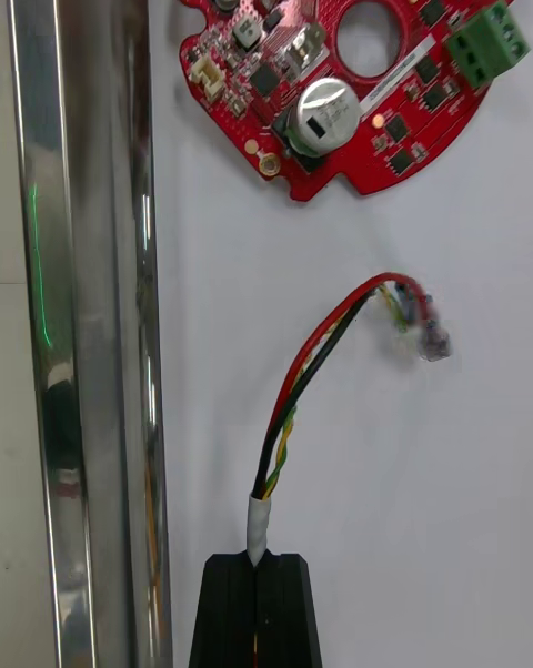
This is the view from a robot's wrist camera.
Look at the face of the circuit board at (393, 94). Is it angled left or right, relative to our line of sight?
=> Right
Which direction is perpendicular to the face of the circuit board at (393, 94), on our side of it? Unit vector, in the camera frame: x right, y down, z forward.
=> (0.19, 0.30, -0.94)
